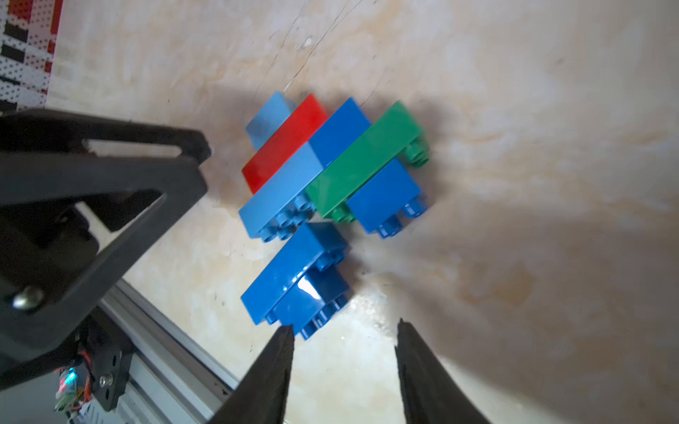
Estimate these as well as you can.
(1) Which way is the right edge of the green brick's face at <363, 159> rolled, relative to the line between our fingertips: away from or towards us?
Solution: Towards us.
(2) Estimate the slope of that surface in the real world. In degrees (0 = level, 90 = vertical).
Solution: 1 deg.
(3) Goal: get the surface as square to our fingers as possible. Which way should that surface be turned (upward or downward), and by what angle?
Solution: Turn it downward by 31 deg.
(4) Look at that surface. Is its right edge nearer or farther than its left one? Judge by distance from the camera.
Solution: Nearer.
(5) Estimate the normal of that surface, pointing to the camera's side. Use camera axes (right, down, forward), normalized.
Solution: (-0.41, -0.06, -0.91)
